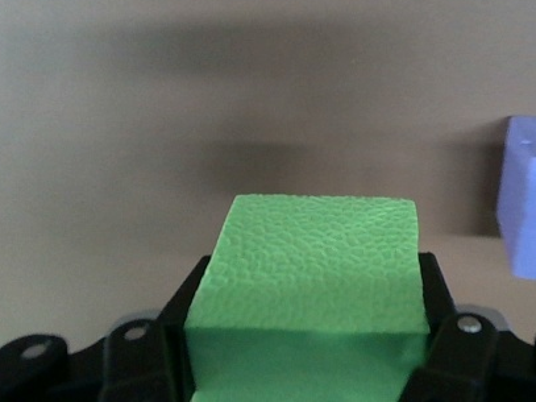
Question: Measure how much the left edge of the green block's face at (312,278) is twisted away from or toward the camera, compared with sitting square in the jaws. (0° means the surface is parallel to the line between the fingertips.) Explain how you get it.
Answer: Normal (right, down, forward): x=-0.07, y=-0.85, z=-0.53
Line between the fingertips: x=0.99, y=0.00, z=-0.15
Result: Toward the camera by 1°.

